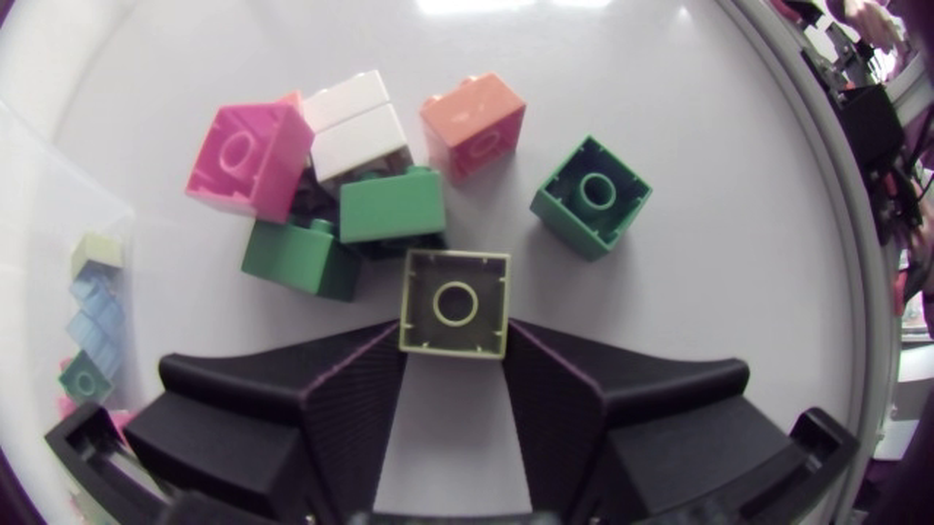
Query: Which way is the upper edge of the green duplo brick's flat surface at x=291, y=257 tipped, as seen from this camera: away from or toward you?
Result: Away
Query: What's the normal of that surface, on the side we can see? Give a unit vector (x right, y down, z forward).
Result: [-0.01, -0.16, -0.99]
